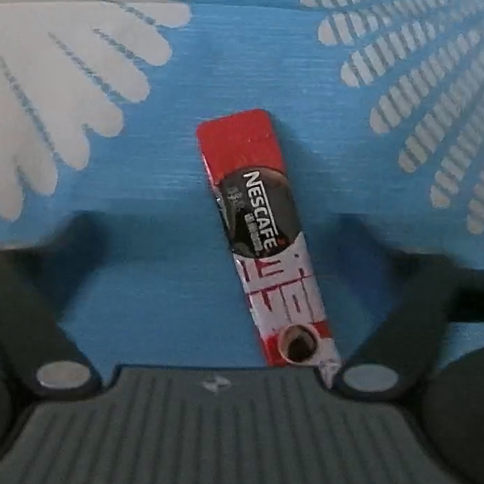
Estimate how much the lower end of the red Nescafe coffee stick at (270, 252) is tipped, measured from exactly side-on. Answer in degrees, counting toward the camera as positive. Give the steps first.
Ends: lower (314, 389); upper (226, 115)
Axis, upper to lower (right, down, forward): x=0.30, y=0.95, z=0.01
Result: -3

